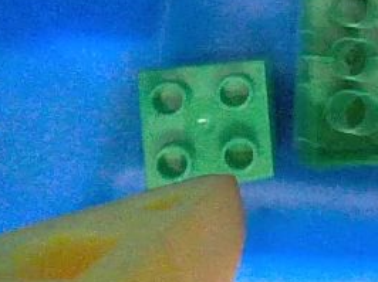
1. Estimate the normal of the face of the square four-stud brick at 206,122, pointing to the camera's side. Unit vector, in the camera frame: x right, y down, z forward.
(-0.13, 0.12, -0.98)
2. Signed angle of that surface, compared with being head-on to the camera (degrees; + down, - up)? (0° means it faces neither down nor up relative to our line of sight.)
5
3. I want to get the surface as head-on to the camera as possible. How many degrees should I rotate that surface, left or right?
turn it right by 6°
